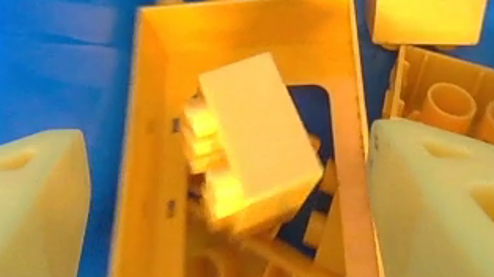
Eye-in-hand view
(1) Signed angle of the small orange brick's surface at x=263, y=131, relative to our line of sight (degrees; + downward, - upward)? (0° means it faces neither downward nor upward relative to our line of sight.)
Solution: -14
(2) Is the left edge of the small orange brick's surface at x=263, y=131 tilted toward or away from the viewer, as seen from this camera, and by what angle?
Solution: Toward by 8°.
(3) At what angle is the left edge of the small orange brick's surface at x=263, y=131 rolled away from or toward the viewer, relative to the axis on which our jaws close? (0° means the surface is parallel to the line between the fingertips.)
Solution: Toward by 5°.
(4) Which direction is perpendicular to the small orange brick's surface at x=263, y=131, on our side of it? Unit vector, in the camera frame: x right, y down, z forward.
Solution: [0.11, -0.22, -0.97]
